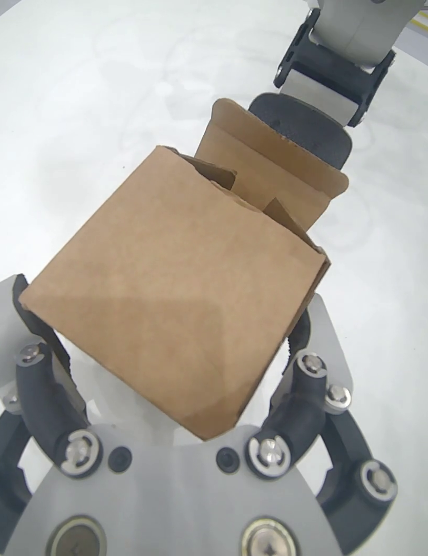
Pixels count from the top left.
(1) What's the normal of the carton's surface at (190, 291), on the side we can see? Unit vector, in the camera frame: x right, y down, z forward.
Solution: x=0.28, y=-0.29, z=-0.92
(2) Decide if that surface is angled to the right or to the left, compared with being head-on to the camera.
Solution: Right
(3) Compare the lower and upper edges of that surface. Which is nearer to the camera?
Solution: Lower
